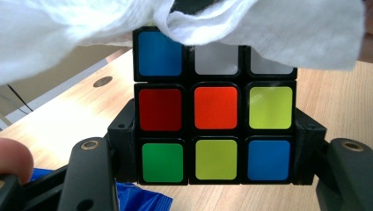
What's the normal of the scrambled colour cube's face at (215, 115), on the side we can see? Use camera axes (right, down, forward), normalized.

(-0.04, 0.12, -0.99)

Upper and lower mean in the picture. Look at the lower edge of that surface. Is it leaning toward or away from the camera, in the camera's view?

away

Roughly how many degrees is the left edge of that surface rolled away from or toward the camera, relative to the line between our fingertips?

2° away

